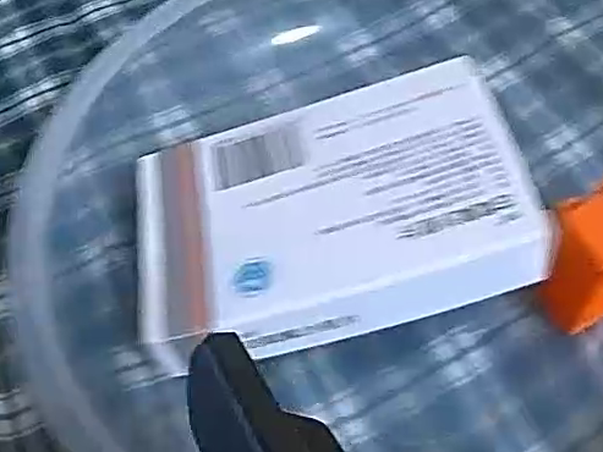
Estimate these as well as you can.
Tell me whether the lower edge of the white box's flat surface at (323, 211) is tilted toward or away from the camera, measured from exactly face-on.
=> toward the camera
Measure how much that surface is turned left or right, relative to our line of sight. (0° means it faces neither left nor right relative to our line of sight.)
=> left by 14 degrees
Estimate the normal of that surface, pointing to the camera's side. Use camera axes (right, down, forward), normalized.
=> (-0.22, -0.57, -0.79)
